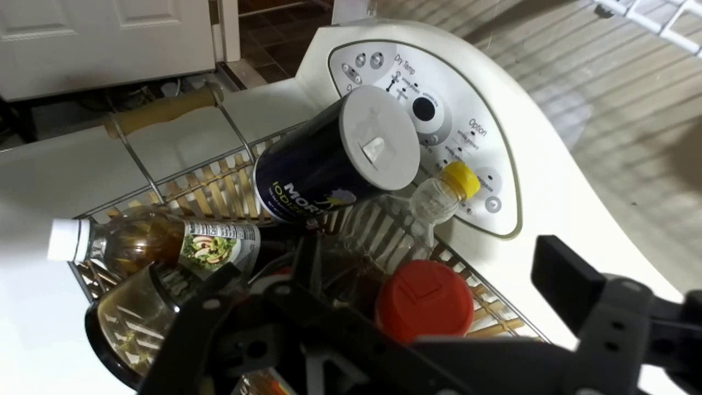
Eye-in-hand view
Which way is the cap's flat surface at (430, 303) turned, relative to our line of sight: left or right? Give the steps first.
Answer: Normal (right, down, forward): [0.12, -0.66, -0.74]
Result: Right.
